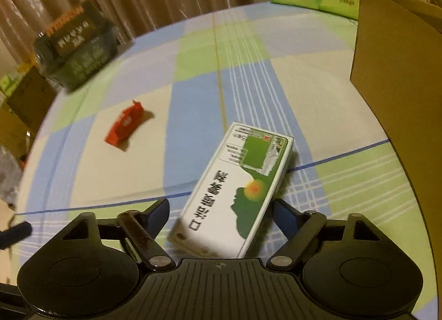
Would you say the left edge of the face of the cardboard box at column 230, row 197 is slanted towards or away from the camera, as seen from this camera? Away
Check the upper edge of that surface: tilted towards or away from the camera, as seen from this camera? Away
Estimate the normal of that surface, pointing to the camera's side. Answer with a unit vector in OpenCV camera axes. [-0.21, -0.48, -0.85]
